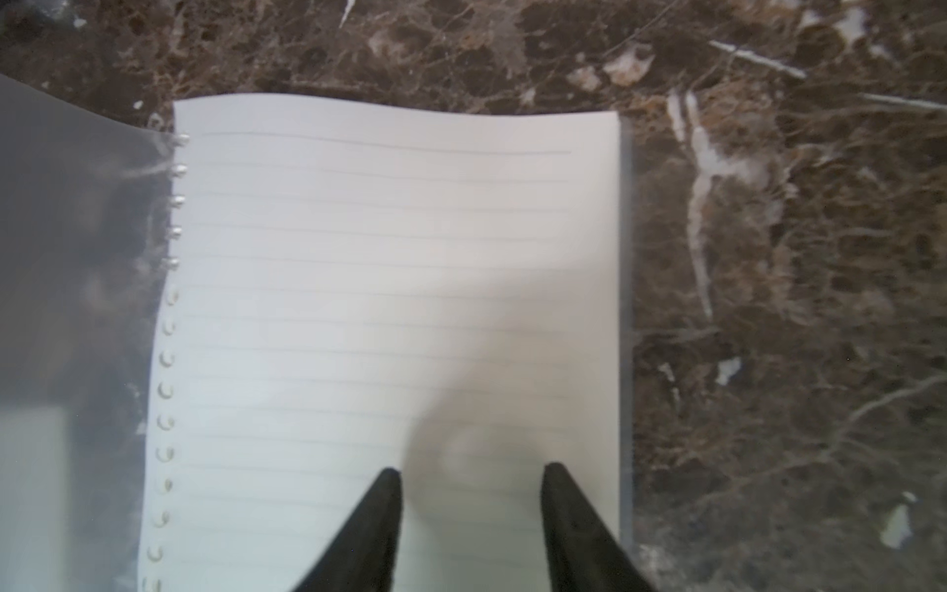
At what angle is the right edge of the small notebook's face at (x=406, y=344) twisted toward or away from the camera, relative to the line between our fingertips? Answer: 5 degrees toward the camera
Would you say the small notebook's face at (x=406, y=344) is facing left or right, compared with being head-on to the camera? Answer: left
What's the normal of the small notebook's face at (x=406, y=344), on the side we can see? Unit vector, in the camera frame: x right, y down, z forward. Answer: (-0.08, -0.09, -0.99)
